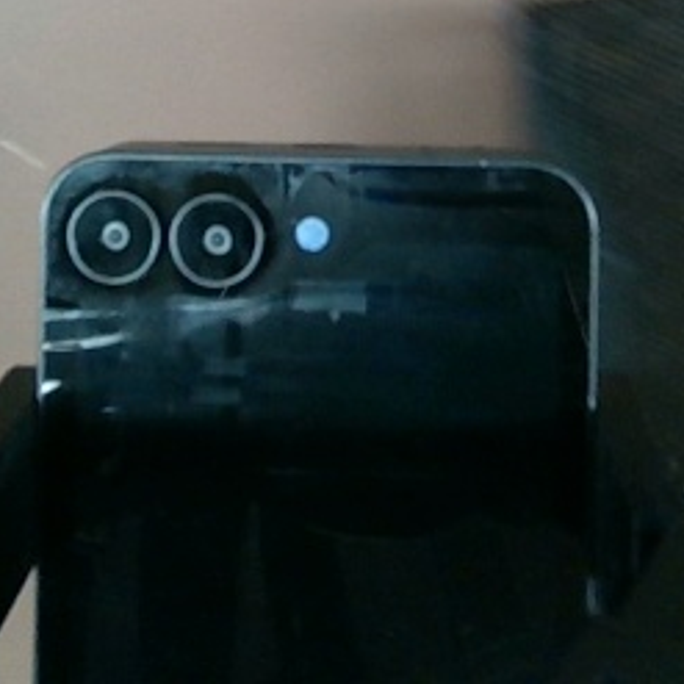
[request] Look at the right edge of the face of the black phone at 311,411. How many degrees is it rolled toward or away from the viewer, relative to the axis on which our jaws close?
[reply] 1° toward the viewer.
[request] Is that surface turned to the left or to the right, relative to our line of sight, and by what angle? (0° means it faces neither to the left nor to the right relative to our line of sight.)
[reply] 5° to the left.
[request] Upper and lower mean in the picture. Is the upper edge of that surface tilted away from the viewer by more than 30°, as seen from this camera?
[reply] No.
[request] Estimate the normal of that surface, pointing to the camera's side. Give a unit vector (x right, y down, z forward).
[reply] (-0.06, 0.22, -0.97)
